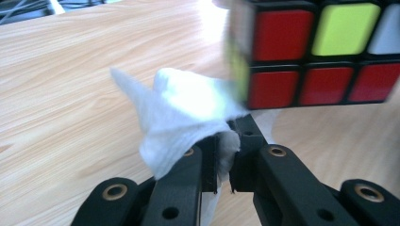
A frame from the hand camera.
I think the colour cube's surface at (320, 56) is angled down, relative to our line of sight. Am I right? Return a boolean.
True
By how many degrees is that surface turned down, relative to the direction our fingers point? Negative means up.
19
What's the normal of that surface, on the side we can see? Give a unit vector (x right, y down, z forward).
[0.02, 0.59, -0.81]
